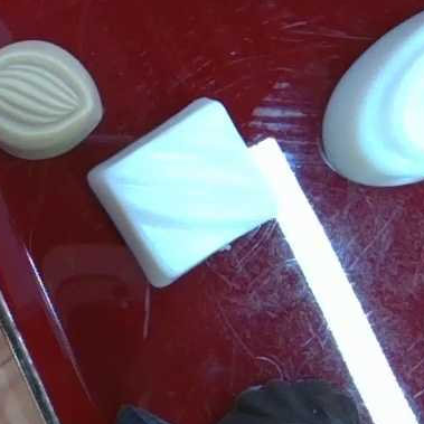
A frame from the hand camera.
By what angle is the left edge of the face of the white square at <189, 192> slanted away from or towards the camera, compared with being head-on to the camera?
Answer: Towards the camera by 28°.
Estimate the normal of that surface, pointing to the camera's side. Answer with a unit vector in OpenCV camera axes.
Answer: [0.48, -0.17, -0.86]
